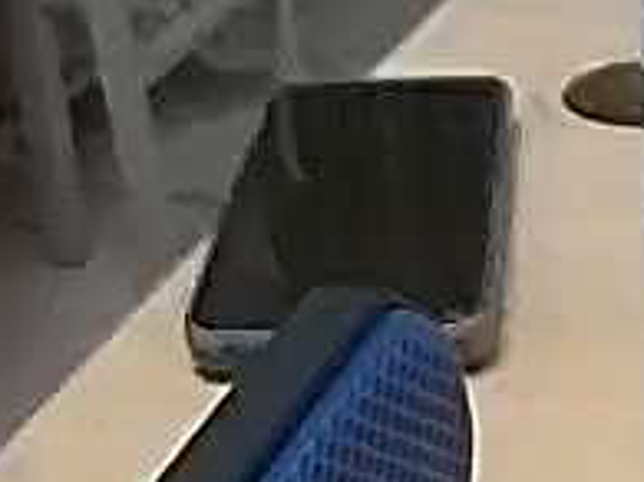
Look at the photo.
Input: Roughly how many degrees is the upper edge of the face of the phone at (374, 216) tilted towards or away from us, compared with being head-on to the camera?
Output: away by 65 deg
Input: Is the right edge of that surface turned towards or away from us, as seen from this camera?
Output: towards
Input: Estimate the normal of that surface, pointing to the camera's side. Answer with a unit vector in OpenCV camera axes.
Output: [-0.12, -0.90, -0.43]
